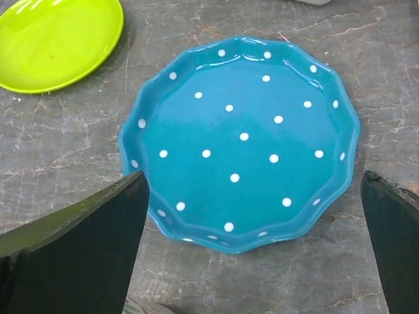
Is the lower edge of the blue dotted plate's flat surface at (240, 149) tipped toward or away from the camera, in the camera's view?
toward the camera
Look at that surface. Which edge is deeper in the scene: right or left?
the left edge
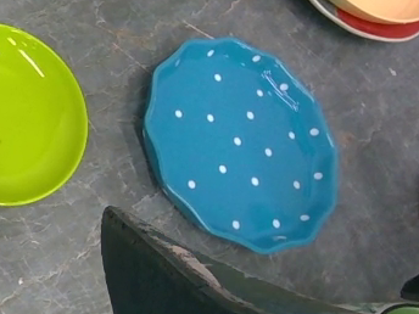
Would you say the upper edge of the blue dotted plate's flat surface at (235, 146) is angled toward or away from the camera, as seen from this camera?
away from the camera
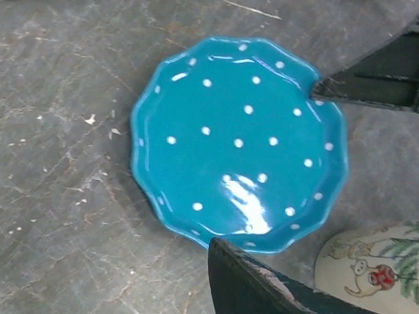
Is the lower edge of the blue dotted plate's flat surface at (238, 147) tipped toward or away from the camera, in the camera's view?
toward the camera
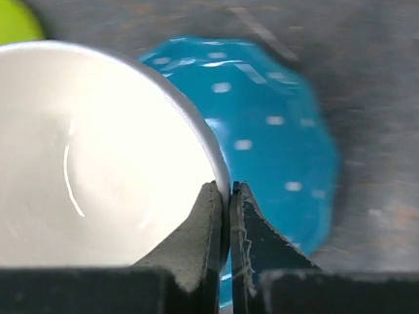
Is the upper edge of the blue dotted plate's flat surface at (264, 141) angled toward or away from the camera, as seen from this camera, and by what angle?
toward the camera by 3 deg
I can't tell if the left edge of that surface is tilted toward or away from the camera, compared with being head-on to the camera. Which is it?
away from the camera
